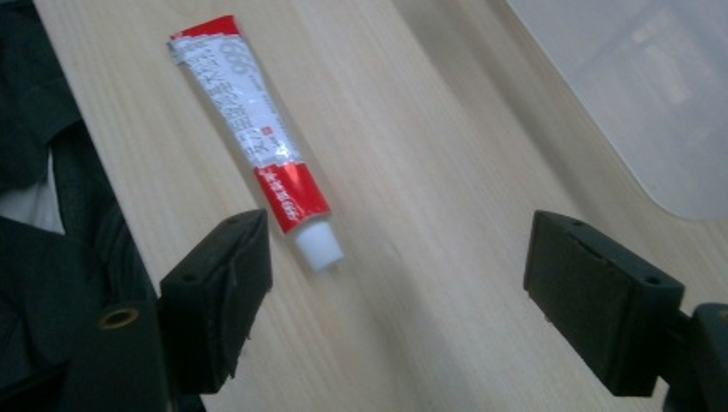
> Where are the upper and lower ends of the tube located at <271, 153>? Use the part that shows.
<205, 20> and <329, 266>
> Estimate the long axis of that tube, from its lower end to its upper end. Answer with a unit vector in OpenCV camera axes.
[-0.47, -0.85, 0.23]
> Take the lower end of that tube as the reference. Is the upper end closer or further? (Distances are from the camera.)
Further
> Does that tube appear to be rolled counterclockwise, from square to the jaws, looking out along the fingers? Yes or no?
Yes
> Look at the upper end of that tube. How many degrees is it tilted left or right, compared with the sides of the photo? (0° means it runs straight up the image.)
Left by 27 degrees
